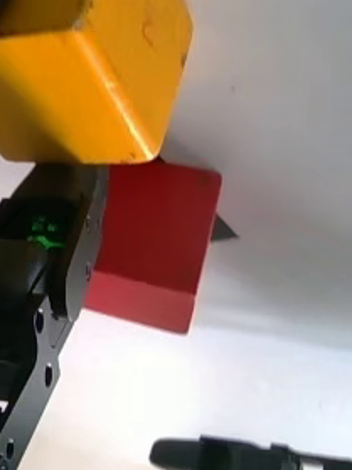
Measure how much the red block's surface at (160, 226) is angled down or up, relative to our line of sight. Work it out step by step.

Normal (right, down, forward): x=0.05, y=-0.42, z=-0.91
Result: 25 degrees up

